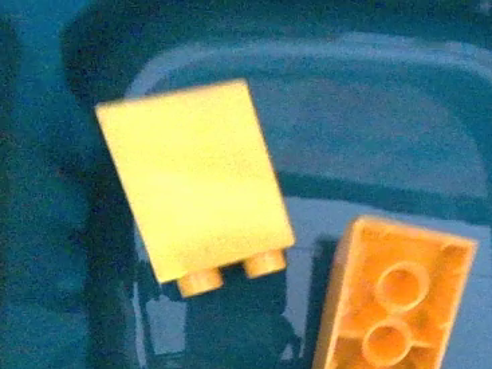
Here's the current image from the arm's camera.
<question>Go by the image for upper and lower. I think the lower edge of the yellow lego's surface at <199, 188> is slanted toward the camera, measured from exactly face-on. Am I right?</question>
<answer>yes</answer>
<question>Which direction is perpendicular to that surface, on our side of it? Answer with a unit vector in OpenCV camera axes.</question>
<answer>(0.05, -0.17, -0.98)</answer>
